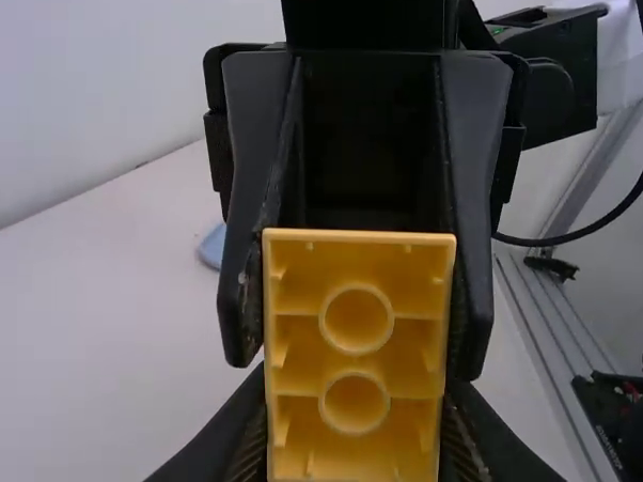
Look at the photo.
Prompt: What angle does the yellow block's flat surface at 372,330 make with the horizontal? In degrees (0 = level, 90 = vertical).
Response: 75 degrees.

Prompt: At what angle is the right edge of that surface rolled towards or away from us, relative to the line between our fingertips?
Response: 2 degrees towards us.

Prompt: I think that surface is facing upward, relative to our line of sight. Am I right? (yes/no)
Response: No.

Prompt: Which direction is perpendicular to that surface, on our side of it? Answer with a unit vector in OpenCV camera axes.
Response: (-0.10, 0.18, -0.98)

